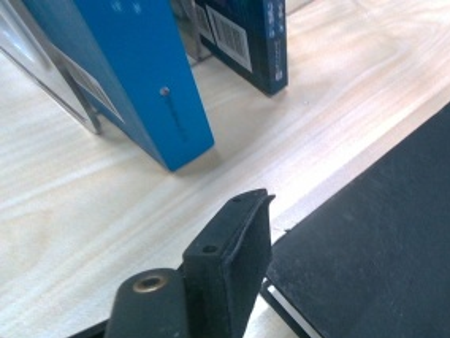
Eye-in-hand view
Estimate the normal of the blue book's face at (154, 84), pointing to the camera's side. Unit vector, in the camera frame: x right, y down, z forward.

[0.55, 0.65, -0.53]

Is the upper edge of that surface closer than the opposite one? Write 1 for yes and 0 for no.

1

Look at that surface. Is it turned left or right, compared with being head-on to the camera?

right

